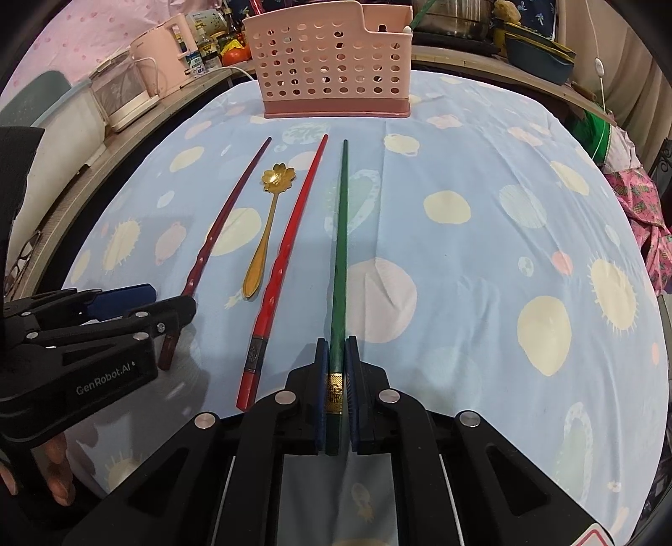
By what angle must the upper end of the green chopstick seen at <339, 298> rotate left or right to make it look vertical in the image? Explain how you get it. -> Ends: upper <345, 140>; lower <332, 455>
Result: Turn it left by 2 deg.
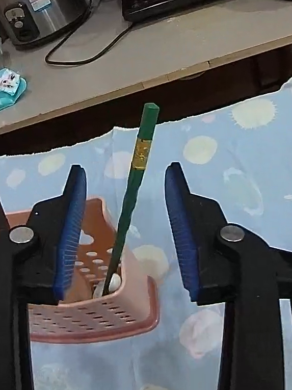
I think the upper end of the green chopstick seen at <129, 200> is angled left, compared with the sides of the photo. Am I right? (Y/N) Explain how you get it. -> Ends: upper <152, 103>; lower <105, 295>
Result: N
